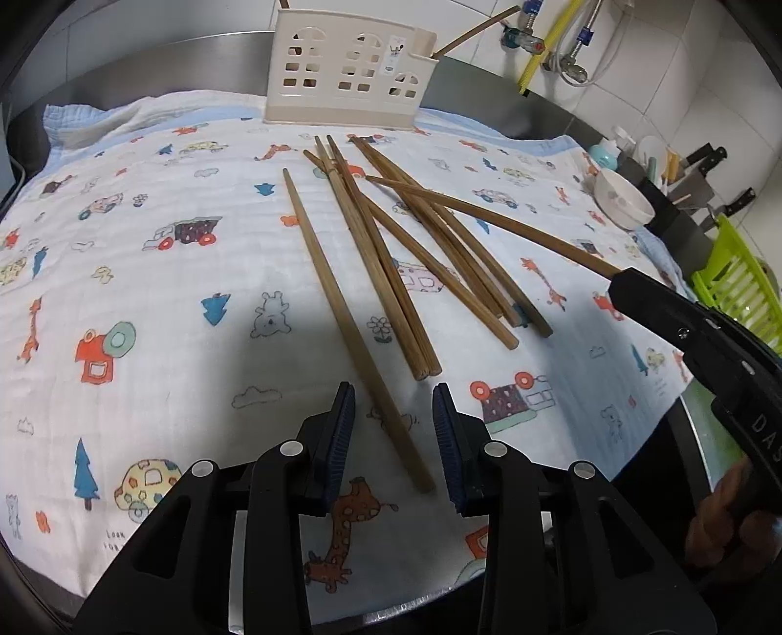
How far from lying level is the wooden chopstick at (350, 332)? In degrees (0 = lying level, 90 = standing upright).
0 deg
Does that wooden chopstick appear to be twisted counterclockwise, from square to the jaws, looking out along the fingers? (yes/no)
Yes
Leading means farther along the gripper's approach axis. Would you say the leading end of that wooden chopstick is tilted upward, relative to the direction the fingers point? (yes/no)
Yes
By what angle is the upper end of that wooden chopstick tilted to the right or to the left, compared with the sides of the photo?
Left by 24 deg
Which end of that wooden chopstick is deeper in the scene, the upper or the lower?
Upper
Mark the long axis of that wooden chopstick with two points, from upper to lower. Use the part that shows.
(283, 169) and (428, 492)
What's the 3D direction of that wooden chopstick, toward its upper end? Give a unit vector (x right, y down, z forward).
(-0.42, -0.80, 0.43)
